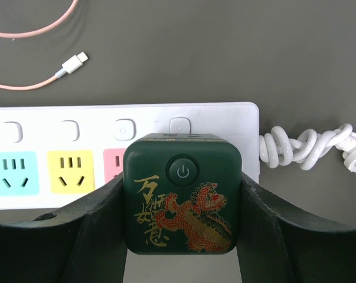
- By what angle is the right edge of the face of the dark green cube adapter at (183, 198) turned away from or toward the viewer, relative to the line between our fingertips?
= 2° away.
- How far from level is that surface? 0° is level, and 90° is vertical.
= 3°.
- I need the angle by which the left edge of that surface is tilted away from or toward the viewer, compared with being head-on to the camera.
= 2° toward.
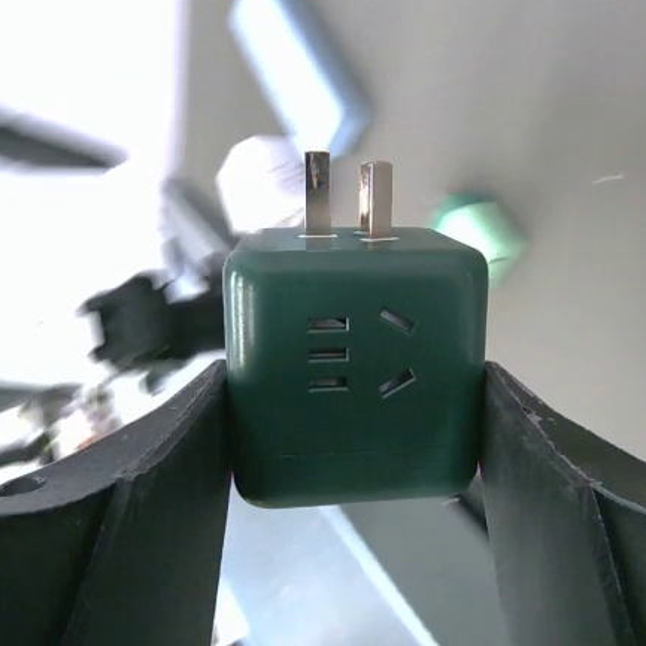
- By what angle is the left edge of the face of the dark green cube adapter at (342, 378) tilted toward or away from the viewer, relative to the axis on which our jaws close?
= 5° toward.
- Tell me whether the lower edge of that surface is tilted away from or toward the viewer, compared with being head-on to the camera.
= Away.
